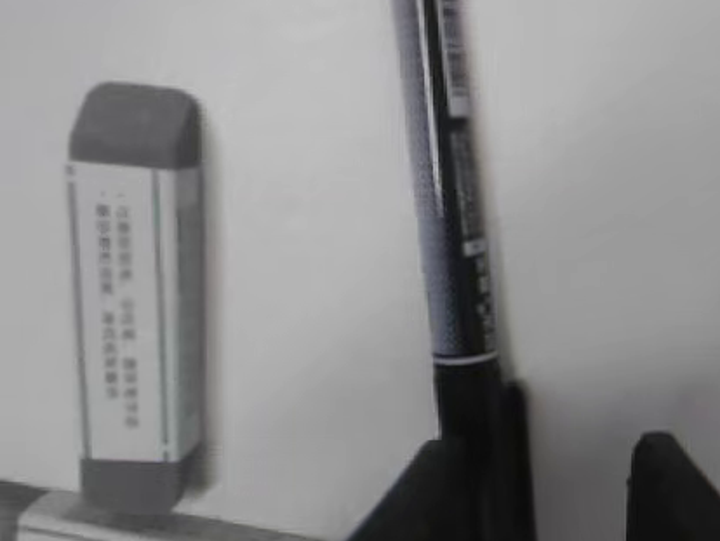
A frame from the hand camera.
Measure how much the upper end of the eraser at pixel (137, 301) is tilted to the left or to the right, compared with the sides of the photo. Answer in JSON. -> {"direction": "left", "degrees": 2}
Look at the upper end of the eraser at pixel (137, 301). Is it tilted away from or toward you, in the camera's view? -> toward
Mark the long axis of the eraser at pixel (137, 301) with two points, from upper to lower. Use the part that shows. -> (131, 84) and (143, 514)
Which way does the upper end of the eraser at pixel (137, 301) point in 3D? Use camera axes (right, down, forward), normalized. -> (0.03, -0.99, -0.16)
